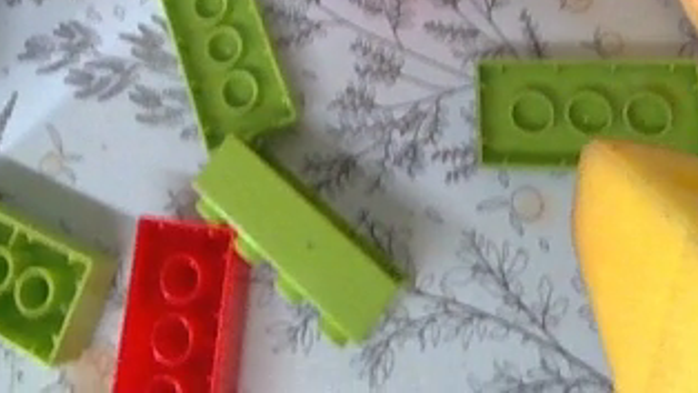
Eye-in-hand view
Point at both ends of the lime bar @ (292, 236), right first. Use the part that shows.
(383, 320) and (206, 158)

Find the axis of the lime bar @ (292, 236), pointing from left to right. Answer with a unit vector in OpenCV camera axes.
[0.77, 0.61, -0.18]

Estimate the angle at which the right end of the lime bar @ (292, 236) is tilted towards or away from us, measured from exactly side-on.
12° towards

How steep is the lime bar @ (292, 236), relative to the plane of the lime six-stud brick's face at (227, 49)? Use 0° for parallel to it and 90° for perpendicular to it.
0°

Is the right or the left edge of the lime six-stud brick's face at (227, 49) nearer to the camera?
right

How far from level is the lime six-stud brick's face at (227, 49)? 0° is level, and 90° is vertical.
0°

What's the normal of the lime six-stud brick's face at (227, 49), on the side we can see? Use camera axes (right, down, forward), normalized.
[-0.19, -0.04, -0.98]

